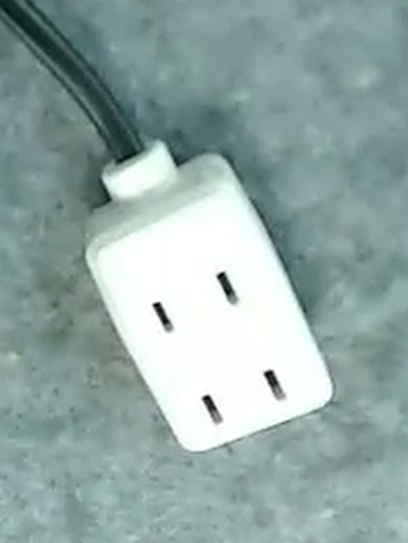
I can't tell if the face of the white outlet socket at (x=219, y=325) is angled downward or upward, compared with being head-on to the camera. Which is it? Down
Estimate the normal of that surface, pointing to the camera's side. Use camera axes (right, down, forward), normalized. (0.15, 0.34, -0.93)
